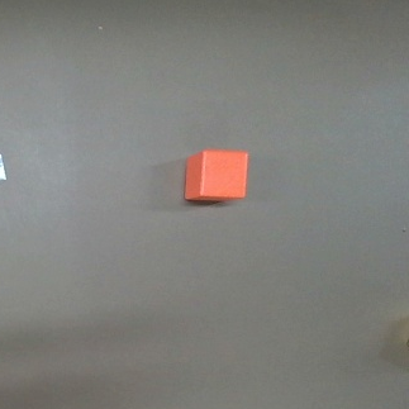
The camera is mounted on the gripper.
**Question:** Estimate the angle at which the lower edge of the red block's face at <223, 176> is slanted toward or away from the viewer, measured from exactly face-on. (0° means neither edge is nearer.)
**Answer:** 5° toward.

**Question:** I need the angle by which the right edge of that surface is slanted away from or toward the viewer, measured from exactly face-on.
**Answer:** 25° away.

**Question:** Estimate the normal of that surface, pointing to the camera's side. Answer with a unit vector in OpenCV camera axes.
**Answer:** [0.39, -0.04, -0.92]

